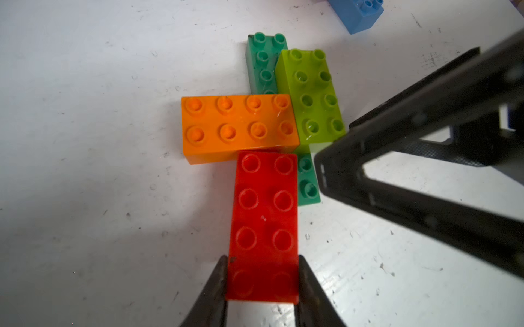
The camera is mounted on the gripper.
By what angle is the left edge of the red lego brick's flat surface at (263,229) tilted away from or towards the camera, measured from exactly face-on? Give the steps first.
Normal (right, down, forward): [0.04, -0.28, -0.96]
Result: 3 degrees towards the camera
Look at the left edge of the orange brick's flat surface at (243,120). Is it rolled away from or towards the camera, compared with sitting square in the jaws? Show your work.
Normal (right, down, forward): [0.18, -0.21, -0.96]
Line between the fingertips: [1.00, 0.00, 0.00]
Result: Towards the camera
